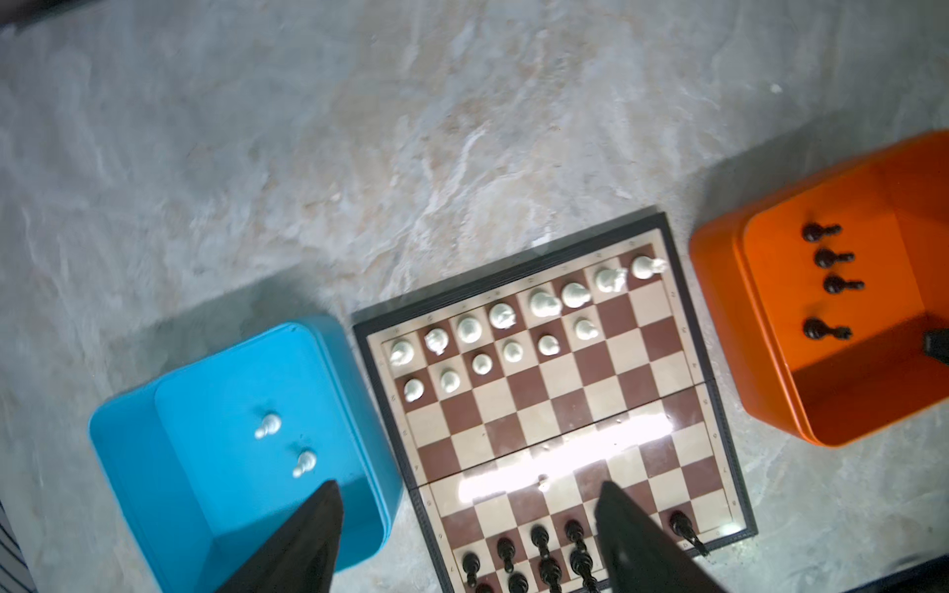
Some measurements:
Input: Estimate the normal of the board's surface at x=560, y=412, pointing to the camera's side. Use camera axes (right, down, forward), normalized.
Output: [0.03, 0.03, -1.00]
